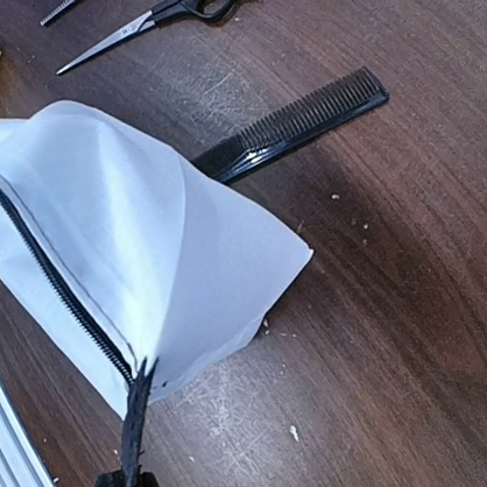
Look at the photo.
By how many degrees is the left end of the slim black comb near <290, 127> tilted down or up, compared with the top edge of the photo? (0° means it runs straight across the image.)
29 deg down

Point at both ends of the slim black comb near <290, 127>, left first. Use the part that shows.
<200, 177> and <380, 79>

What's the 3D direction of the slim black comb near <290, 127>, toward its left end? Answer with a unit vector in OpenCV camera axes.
[-0.88, 0.43, 0.20]

